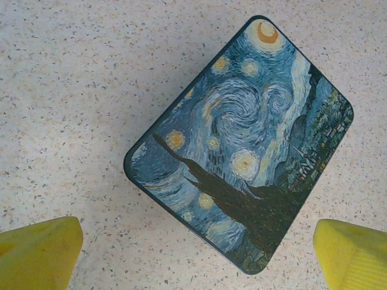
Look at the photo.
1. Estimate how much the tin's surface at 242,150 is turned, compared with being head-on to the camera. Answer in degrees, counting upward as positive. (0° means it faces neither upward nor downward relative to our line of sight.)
6
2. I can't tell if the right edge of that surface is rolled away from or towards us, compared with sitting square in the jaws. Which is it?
away
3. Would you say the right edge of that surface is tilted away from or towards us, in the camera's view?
away
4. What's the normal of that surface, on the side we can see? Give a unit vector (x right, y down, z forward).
[0.27, -0.12, -0.95]
